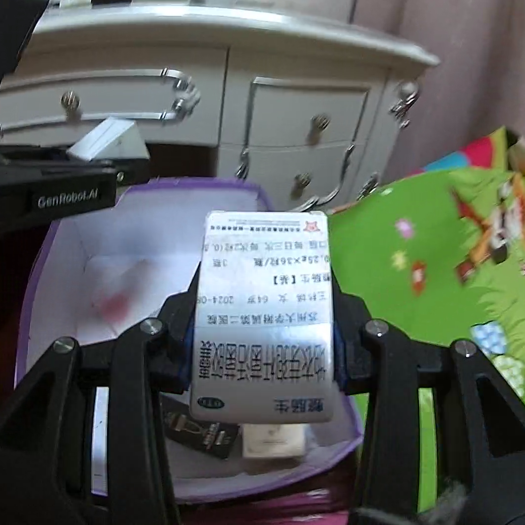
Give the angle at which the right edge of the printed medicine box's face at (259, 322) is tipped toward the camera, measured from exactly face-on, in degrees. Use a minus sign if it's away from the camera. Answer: 2
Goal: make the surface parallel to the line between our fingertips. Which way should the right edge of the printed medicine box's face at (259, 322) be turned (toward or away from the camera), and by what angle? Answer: Turn it away from the camera by 1°
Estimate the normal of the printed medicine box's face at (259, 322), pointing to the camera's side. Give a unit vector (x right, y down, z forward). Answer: x=-0.02, y=-0.32, z=-0.95
